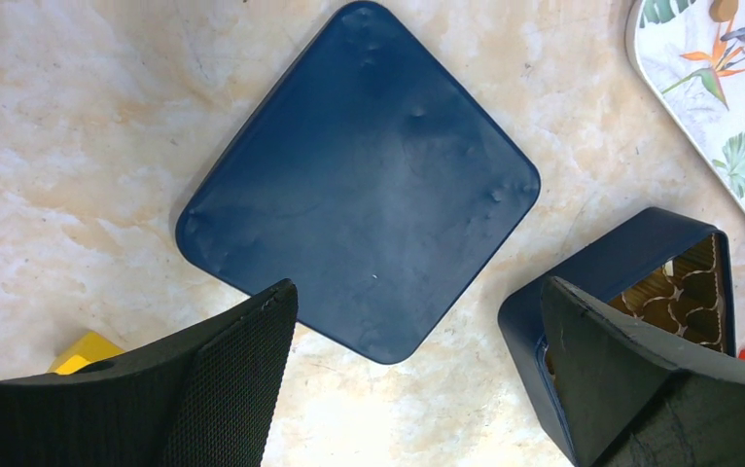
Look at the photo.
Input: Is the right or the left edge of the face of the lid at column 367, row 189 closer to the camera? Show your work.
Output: Normal (right, down, forward): (0.25, 0.32, -0.91)
Result: The left edge
